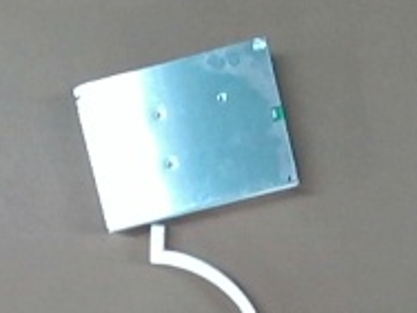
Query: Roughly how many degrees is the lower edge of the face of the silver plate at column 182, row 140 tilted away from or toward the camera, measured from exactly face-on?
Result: toward the camera by 4°
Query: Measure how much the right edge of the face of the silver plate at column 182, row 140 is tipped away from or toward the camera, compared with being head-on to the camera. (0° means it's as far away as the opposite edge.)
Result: toward the camera by 1°
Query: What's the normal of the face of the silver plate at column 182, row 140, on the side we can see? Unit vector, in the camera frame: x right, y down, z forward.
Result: [0.01, -0.06, -1.00]
